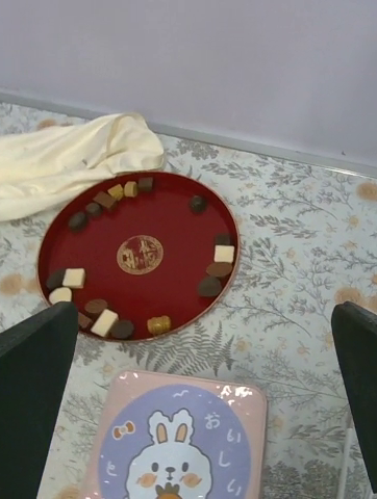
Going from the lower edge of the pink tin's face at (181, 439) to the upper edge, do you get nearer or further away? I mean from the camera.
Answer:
further away
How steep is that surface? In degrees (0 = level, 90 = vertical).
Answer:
1°
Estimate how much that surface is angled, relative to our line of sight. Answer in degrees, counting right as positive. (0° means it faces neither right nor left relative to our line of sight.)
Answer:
-8
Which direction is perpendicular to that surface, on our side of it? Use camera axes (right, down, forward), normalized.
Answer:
(-0.12, -0.54, -0.83)
